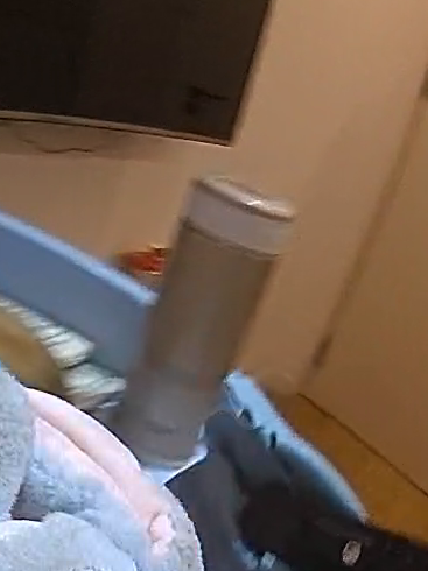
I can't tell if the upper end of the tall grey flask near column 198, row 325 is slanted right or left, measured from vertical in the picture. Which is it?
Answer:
Right.
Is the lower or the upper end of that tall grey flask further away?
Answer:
Lower.
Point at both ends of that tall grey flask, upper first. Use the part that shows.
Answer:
column 246, row 186 and column 146, row 463
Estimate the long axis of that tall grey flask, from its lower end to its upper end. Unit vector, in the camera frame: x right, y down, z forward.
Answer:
x=0.33, y=-0.90, z=-0.27
